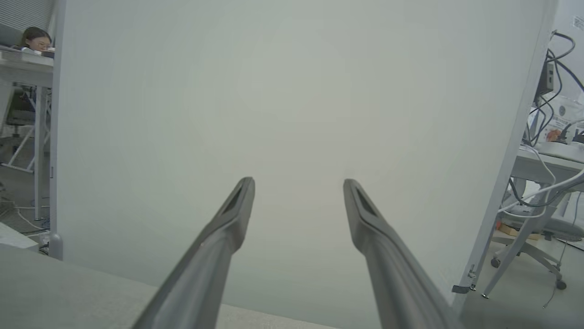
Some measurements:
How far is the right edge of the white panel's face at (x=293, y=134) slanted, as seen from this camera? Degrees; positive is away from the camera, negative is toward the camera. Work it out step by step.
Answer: Normal (right, down, forward): x=-0.13, y=0.13, z=-0.98
Result: -7
